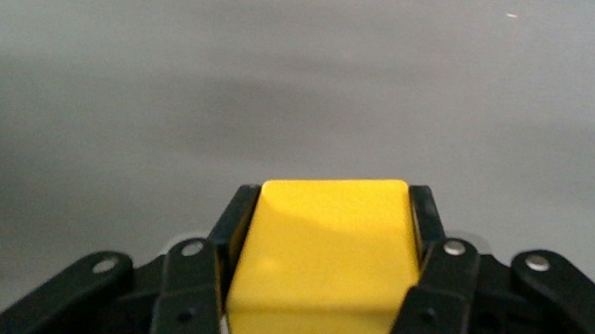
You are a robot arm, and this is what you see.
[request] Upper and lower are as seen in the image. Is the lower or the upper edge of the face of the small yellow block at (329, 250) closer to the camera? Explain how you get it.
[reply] Normal (right, down, forward): (-0.05, -0.81, -0.58)
Result: the lower edge
